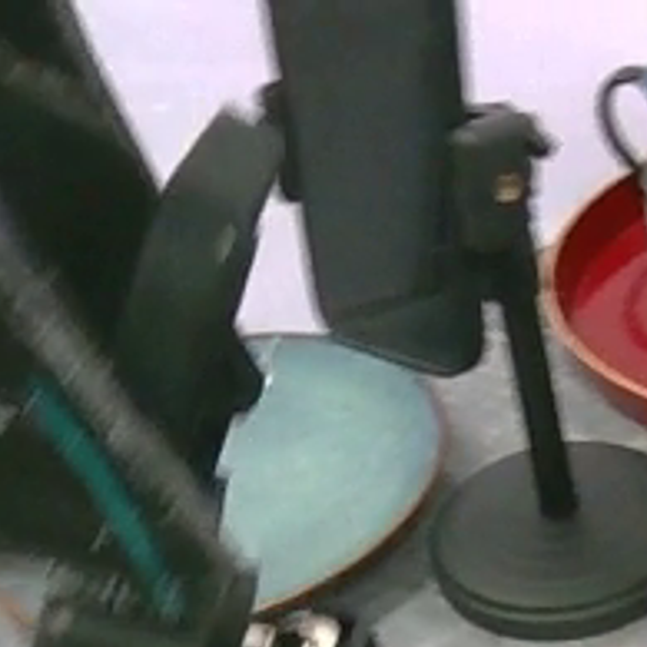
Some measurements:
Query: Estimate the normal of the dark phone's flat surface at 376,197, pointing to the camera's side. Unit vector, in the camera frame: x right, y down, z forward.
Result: [-0.74, 0.31, -0.60]
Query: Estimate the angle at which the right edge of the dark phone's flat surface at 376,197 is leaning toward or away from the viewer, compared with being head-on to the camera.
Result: 48° toward the viewer.
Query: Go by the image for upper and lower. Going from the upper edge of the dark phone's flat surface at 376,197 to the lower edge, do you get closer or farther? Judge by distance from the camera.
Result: Farther.
